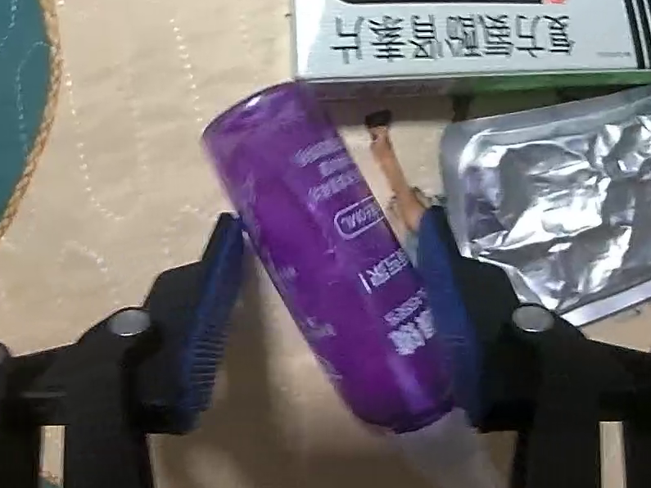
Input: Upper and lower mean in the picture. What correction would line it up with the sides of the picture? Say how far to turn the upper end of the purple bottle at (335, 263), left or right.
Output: Turn it right by 28 deg
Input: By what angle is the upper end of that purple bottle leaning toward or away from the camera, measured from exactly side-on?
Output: Toward the camera by 6 deg
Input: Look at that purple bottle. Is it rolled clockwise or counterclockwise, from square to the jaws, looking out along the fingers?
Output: Counterclockwise
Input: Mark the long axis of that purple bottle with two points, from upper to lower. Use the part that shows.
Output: (251, 95) and (425, 426)
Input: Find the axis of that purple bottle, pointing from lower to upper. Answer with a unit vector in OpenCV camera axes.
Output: (-0.45, -0.89, -0.04)
